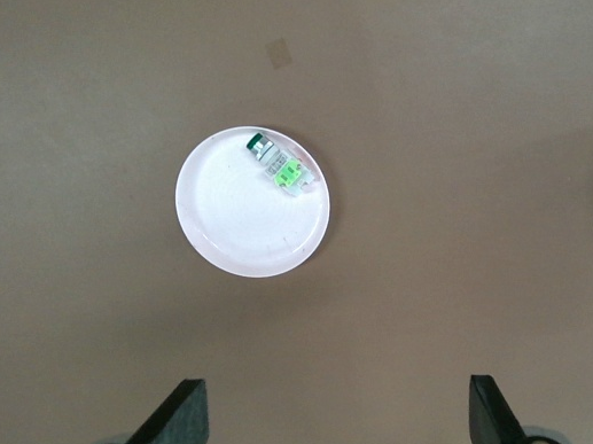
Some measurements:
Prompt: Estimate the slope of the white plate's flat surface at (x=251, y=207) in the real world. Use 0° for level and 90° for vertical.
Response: 1 deg

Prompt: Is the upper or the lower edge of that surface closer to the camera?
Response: the upper edge

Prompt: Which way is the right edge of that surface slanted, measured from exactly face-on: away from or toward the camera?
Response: toward the camera

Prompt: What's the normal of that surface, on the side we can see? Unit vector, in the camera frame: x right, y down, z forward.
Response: [-0.15, 0.23, -0.96]

